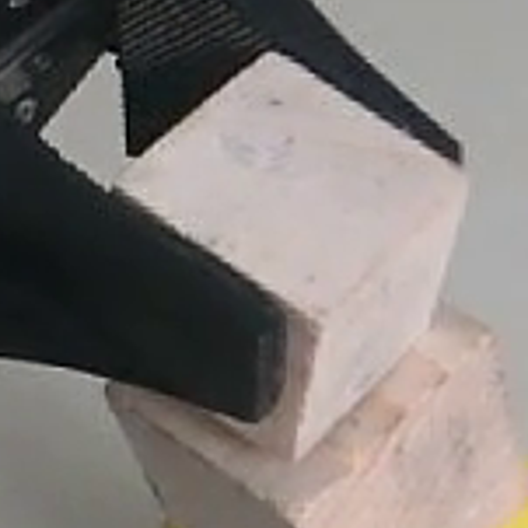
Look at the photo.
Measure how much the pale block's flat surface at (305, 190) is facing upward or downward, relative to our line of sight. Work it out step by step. Normal (right, down, forward): [-0.01, -0.58, -0.81]
Result: Up by 38 degrees.
